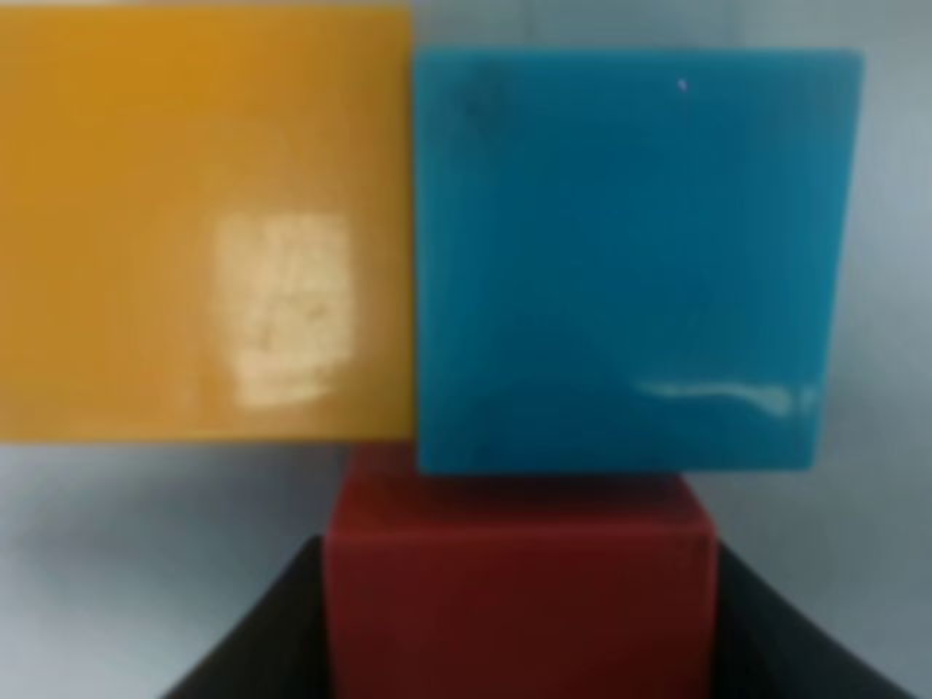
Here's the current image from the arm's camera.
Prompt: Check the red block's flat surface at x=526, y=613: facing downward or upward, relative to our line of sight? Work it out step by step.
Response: Normal (right, down, forward): x=0.04, y=0.20, z=-0.98
Result: down

